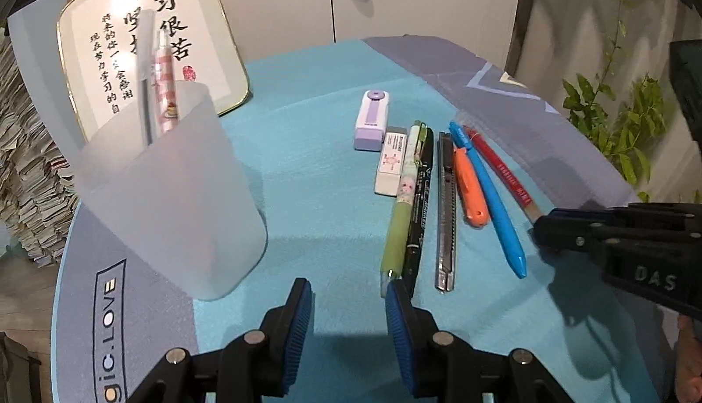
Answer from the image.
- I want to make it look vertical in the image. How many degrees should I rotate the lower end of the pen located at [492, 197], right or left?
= Turn it 23 deg left
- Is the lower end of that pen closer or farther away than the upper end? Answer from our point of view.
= Closer
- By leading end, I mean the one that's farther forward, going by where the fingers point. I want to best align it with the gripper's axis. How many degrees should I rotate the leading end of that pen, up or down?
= Turn it 40 deg down
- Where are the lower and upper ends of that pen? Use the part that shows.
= [521, 278] and [453, 120]
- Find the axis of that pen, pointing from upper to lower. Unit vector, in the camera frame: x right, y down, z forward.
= x=0.06, y=0.79, z=-0.61
